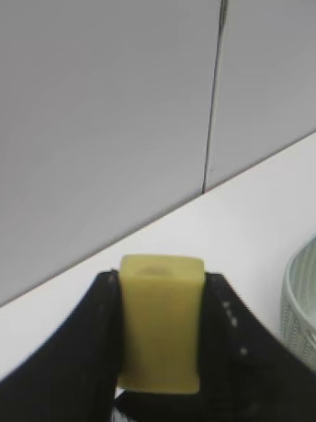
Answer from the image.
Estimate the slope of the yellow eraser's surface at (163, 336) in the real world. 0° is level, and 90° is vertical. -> 58 degrees
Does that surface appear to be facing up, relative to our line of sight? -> No
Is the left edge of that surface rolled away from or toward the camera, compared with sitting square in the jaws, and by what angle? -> Away by 4 degrees
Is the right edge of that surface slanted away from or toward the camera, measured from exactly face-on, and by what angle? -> Toward by 3 degrees
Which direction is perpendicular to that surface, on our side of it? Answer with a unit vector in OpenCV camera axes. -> [-0.05, 0.30, -0.95]
